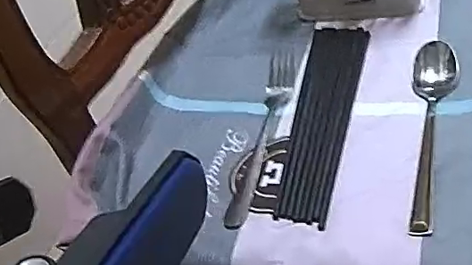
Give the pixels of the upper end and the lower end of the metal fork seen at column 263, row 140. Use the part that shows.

column 293, row 50 and column 235, row 230

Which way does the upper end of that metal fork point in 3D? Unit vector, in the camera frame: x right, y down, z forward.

x=0.28, y=-0.70, z=0.66

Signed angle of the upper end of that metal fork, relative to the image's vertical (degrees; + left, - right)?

-18

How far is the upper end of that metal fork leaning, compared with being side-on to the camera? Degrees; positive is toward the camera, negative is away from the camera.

-43

